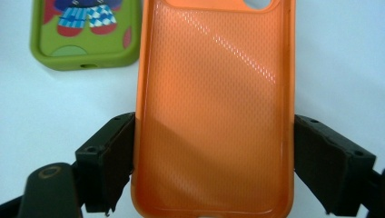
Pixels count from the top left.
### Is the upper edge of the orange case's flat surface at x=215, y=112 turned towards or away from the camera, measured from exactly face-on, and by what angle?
Away by 6 degrees

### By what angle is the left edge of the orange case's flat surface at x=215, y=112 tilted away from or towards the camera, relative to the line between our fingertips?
Away by 1 degree

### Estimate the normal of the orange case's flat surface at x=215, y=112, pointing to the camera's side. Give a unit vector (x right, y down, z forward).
[0.00, -0.12, -0.99]

